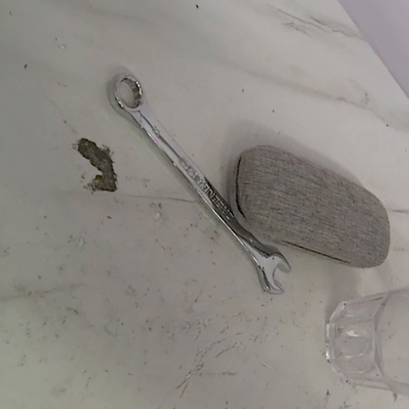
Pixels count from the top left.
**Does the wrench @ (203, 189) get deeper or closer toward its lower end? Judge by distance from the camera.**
Deeper

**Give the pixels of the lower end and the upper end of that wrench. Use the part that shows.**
(287, 287) and (112, 81)

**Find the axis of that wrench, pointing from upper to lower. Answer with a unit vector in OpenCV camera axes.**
x=0.64, y=0.70, z=0.32

